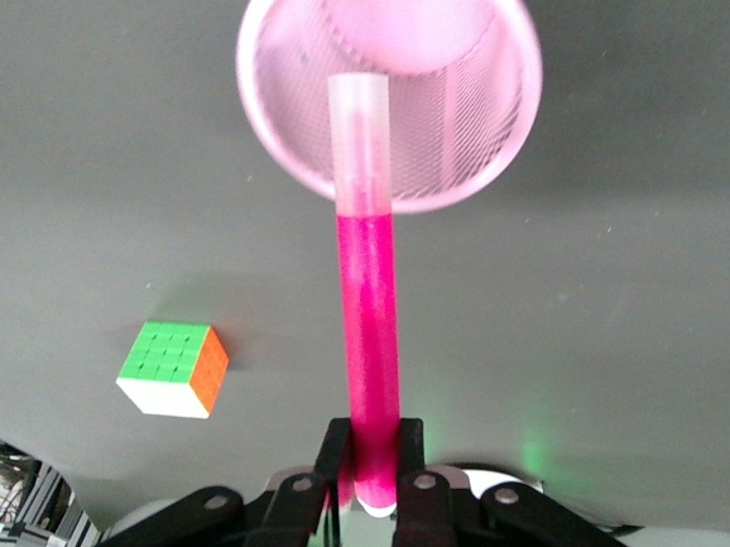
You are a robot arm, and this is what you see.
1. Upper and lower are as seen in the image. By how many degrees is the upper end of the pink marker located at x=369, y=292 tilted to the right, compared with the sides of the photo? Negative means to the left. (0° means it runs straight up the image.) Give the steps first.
Ends: upper x=360, y=71; lower x=379, y=516
Result: -3
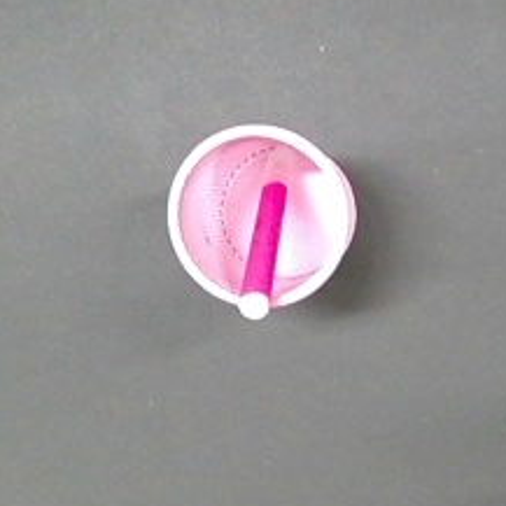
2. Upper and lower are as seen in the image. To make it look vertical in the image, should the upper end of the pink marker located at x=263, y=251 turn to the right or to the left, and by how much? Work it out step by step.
Ends: upper x=277, y=182; lower x=251, y=319
Result: turn it left by 11°
